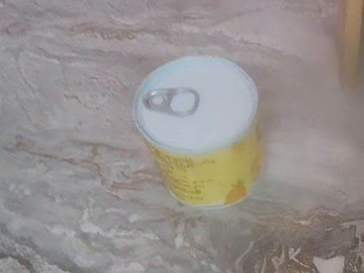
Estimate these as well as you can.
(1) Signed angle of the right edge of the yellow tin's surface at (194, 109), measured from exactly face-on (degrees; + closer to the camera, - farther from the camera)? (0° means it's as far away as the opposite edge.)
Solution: 15
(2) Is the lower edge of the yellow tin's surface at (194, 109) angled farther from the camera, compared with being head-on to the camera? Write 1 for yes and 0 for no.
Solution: 0
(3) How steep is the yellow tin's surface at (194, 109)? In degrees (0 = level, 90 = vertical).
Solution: 2°
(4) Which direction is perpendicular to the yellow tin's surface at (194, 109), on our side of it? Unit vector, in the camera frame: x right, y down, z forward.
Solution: (-0.23, -0.58, -0.78)
